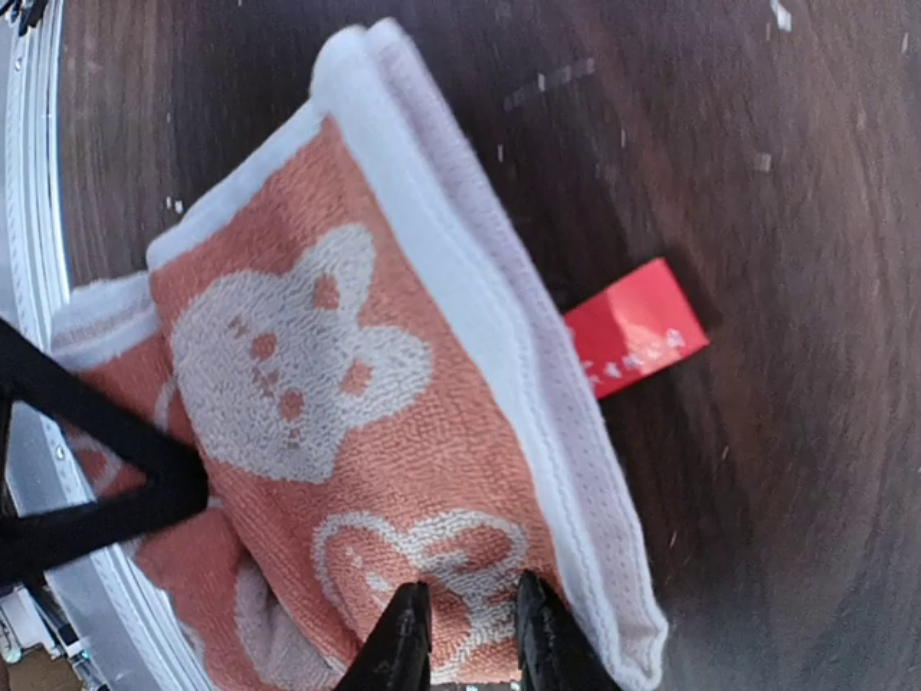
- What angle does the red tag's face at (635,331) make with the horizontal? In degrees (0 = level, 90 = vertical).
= 1°
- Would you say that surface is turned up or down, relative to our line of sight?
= down
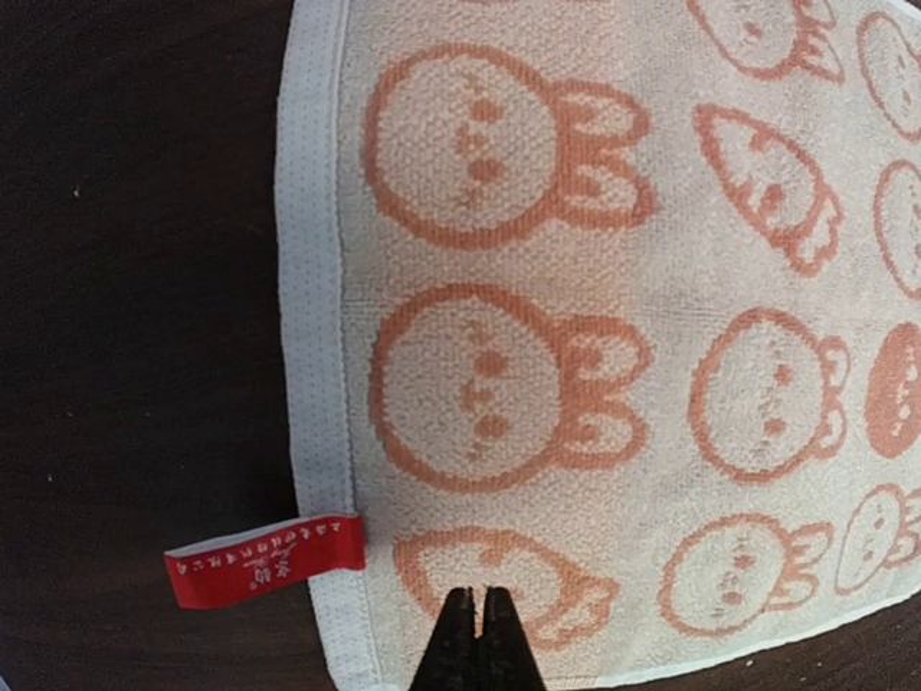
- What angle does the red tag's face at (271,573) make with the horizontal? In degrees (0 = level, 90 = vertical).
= 35°
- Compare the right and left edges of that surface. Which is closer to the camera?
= the left edge
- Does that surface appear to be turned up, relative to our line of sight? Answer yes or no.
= no
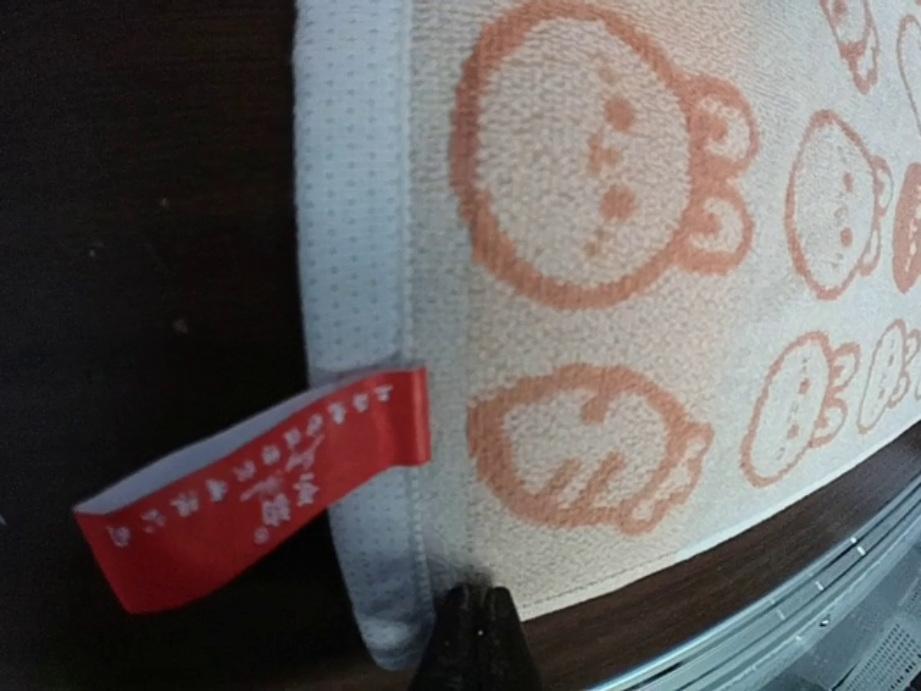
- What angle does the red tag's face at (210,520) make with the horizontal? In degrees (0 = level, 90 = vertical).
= 24°
